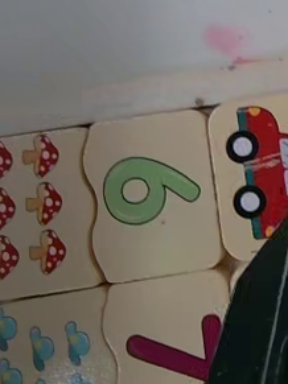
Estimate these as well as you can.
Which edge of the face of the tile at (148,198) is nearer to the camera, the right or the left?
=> Right
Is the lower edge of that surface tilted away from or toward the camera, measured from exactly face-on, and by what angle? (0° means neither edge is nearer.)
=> 4° away
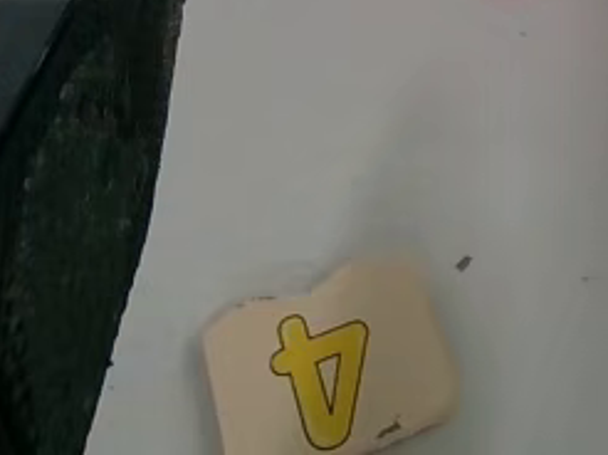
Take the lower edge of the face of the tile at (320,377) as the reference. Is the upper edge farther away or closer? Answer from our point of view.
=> Farther away
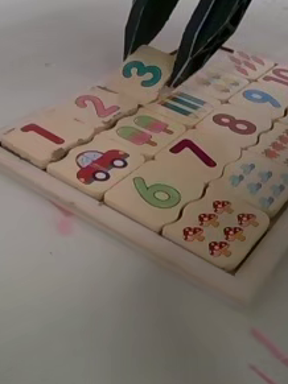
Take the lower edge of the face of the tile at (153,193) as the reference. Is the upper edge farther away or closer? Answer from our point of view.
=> Farther away
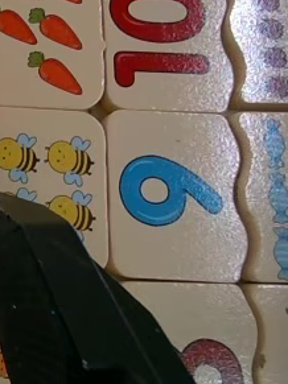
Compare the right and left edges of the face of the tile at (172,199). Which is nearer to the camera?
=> Left
